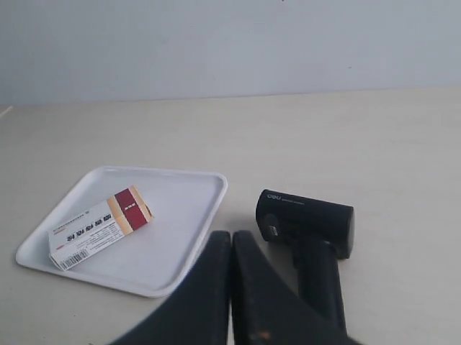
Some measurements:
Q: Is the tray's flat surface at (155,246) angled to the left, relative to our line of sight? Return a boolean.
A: true
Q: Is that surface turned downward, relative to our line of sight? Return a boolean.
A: false
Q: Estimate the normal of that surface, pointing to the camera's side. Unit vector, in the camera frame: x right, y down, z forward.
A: [-0.26, -0.73, -0.63]
